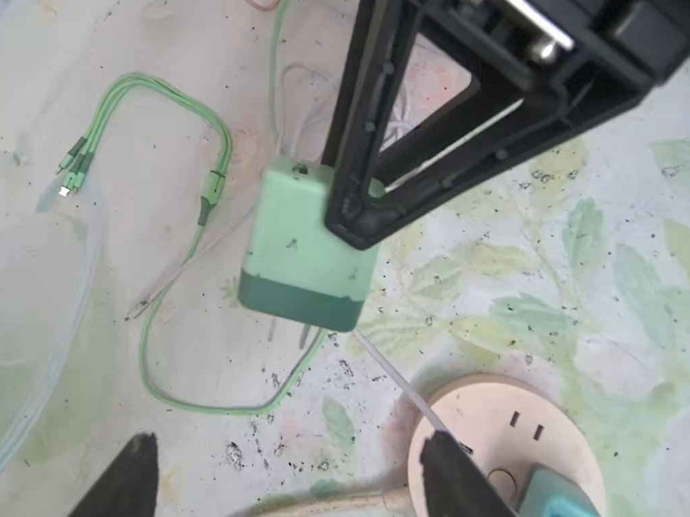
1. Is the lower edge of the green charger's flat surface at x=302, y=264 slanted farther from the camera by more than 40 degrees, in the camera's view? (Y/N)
N
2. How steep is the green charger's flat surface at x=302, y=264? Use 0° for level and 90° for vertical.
32 degrees
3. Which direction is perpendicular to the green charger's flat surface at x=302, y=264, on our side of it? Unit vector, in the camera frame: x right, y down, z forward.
[0.04, 0.42, -0.91]
